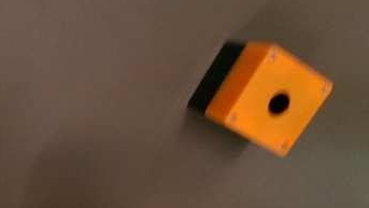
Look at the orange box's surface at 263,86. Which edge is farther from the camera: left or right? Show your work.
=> Normal (right, down, forward): [0.48, 0.22, -0.85]
Result: The right edge
